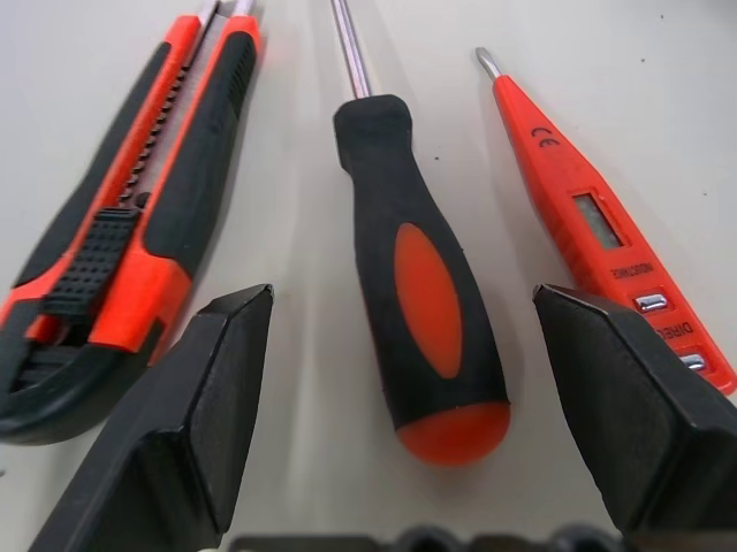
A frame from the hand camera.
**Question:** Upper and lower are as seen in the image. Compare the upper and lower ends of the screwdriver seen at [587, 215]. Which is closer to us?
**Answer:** the lower end

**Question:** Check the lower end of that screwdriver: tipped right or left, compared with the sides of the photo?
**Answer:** right

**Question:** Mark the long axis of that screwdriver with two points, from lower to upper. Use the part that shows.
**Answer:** [716, 397] and [472, 53]

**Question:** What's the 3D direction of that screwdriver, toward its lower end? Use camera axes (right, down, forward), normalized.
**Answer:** (0.25, 0.80, -0.54)

